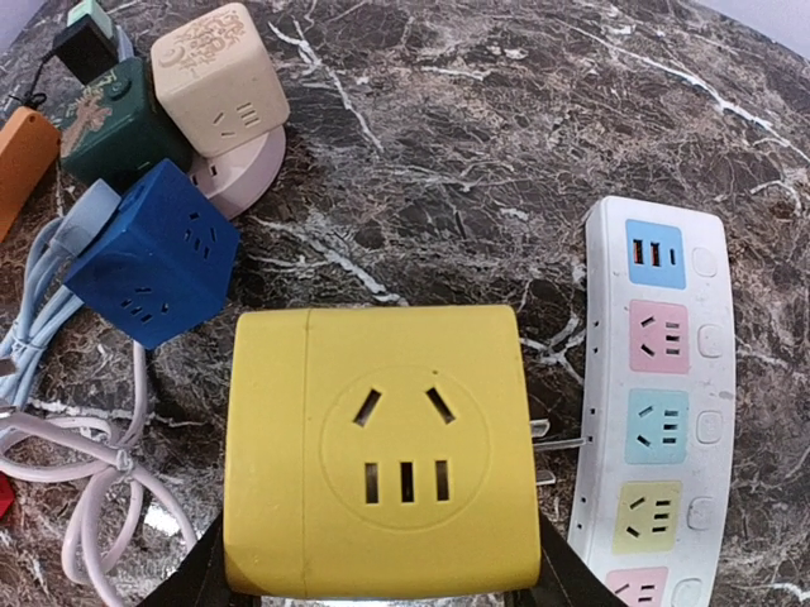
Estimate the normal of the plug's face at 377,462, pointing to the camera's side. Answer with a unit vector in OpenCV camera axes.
x=0.04, y=-0.42, z=-0.91

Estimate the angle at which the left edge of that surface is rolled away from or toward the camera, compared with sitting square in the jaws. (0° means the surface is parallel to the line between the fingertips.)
toward by 1°

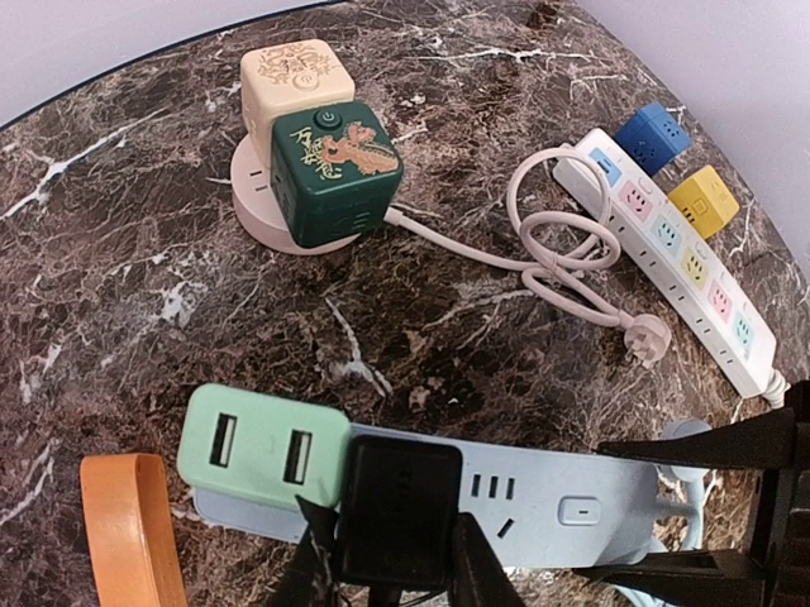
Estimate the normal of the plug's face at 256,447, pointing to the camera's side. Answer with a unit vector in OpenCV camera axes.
x=0.18, y=-0.29, z=-0.94

